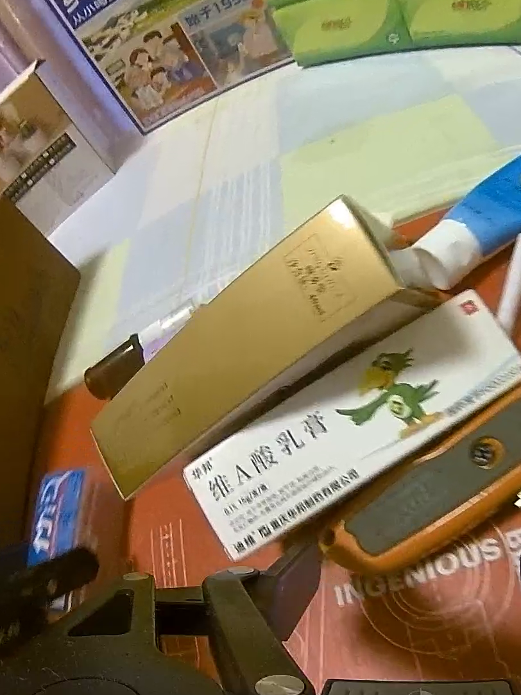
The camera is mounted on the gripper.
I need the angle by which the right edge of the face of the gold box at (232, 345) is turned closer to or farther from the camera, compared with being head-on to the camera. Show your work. Normal (right, down, forward): [-0.55, 0.00, -0.84]
Result: 37 degrees closer to the camera
